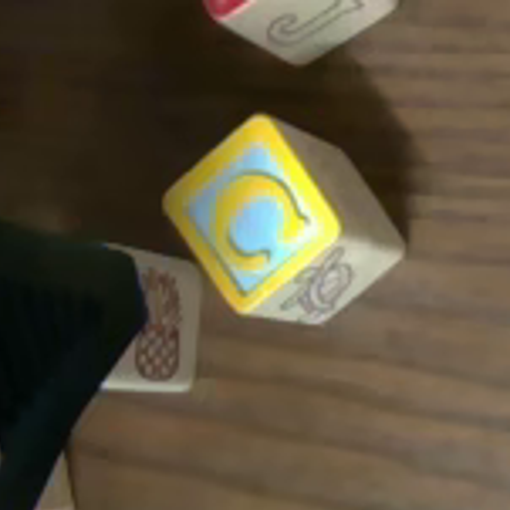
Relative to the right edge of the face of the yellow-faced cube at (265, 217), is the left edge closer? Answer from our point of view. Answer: no
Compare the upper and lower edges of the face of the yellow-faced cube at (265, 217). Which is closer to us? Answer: lower
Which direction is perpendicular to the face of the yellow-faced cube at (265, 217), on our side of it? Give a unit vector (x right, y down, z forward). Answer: x=-0.55, y=-0.11, z=-0.83
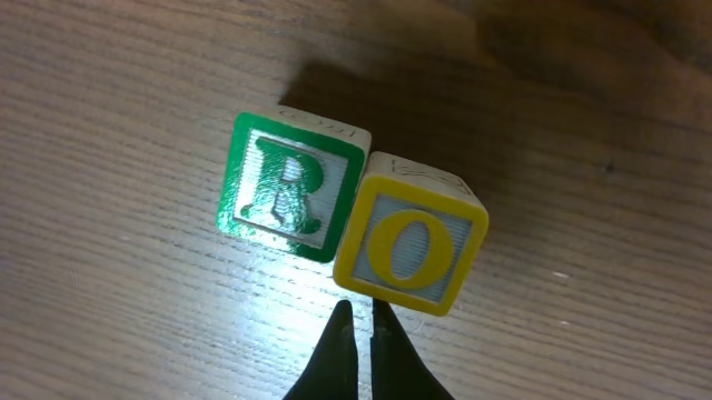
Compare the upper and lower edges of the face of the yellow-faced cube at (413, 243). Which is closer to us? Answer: upper
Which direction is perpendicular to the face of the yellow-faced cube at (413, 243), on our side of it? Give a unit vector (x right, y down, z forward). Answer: x=-0.07, y=0.28, z=-0.96
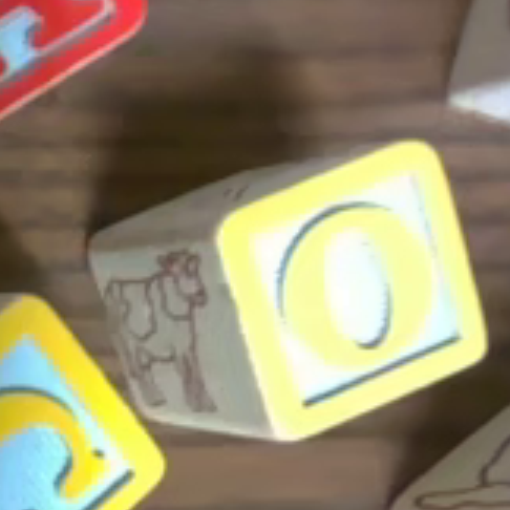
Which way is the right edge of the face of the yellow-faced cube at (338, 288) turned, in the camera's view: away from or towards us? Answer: away
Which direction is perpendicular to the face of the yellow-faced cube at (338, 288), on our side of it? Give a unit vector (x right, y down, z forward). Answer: x=0.59, y=-0.02, z=-0.81
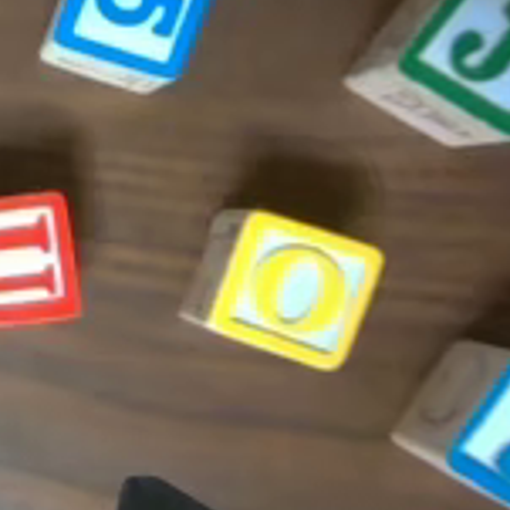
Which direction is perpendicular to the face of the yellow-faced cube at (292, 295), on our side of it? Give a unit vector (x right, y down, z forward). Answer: x=0.22, y=0.05, z=-0.97
